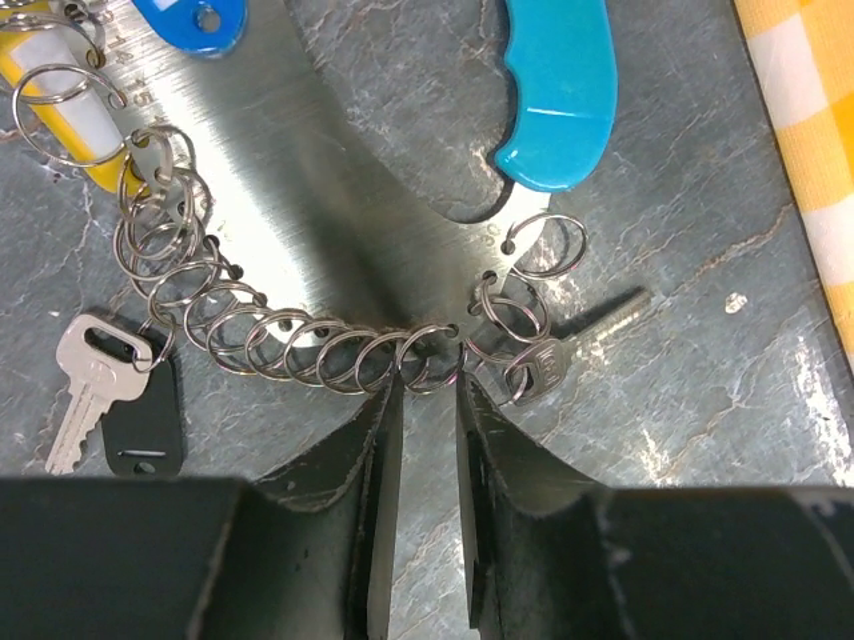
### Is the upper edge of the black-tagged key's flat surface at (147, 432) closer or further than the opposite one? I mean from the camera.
Closer

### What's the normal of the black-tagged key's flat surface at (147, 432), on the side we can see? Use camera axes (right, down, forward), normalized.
(0.10, 0.31, -0.95)

